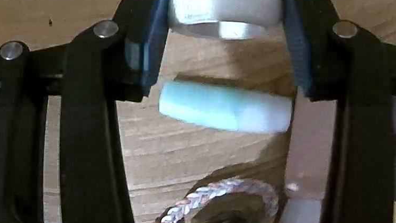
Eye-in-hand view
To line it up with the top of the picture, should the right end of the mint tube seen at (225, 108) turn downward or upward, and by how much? turn it up by 10 degrees
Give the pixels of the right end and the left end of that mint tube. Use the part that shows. (291, 117) and (159, 94)
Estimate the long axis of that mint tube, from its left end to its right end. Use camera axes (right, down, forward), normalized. x=0.97, y=0.22, z=-0.03
